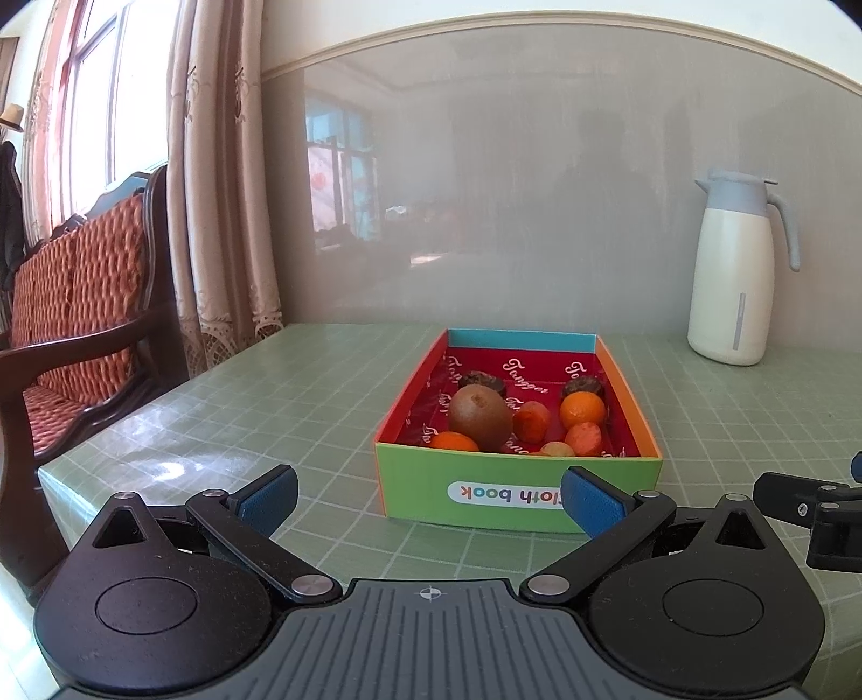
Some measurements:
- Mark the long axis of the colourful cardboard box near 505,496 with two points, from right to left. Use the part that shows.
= 562,499 and 447,491
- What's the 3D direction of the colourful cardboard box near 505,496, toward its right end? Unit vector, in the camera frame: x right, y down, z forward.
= x=0.98, y=0.04, z=-0.20
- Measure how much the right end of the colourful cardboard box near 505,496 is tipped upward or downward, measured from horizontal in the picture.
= Down by 4°.
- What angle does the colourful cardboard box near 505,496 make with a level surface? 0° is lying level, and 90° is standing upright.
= 1°.
